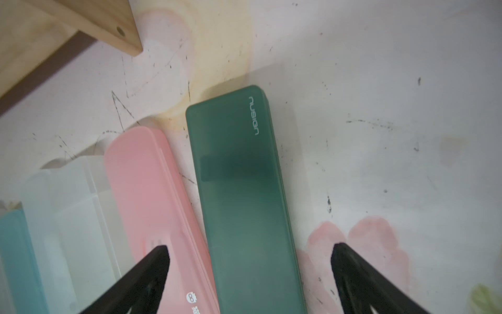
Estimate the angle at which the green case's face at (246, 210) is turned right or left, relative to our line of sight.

left by 21 deg

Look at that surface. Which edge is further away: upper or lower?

lower

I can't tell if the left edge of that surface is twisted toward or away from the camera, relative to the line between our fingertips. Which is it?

away

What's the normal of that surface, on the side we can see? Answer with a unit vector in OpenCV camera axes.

[-0.31, 0.08, -0.95]

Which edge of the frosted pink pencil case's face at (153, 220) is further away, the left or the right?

left

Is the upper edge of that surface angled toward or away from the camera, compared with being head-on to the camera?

toward

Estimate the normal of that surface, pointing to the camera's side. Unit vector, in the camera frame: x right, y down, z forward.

[-0.30, 0.07, -0.95]

